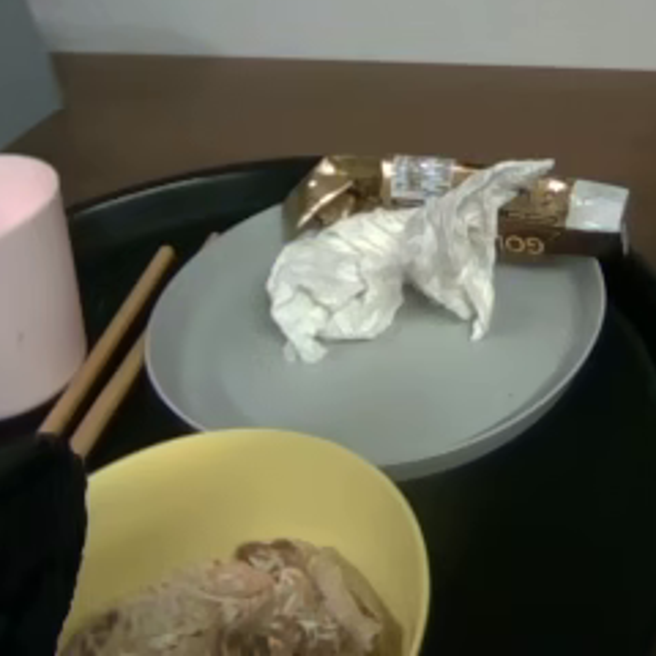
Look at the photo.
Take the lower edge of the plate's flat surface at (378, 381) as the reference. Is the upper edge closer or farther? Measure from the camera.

Farther

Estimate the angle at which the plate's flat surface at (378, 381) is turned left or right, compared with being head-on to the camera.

Left by 11 degrees

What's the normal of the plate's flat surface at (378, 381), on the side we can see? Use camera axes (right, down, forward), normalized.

(-0.17, -0.76, -0.63)

